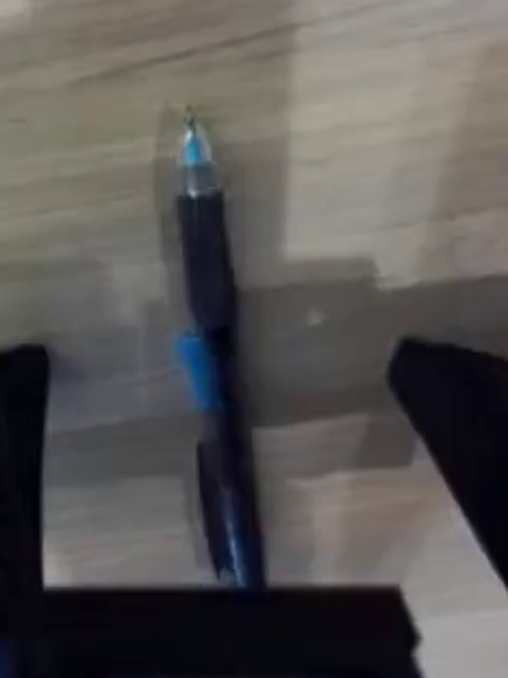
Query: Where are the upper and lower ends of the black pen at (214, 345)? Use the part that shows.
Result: (193, 112) and (235, 588)
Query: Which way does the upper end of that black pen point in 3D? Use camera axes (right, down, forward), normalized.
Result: [-0.05, -0.88, -0.47]
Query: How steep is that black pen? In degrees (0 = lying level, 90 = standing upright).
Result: 0 degrees
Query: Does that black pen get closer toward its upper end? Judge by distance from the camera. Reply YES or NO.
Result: YES
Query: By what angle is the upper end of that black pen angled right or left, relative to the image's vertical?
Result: left by 5 degrees
